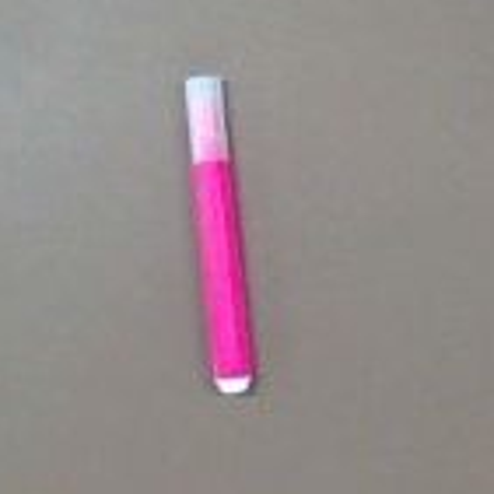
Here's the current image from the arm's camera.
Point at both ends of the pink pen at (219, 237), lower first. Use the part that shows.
(235, 393) and (202, 77)
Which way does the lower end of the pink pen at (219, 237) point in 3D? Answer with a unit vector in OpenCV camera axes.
[0.10, 0.99, -0.04]
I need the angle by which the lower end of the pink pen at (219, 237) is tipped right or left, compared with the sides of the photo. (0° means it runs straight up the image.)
right by 6 degrees
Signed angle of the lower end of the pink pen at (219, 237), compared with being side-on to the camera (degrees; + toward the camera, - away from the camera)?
3
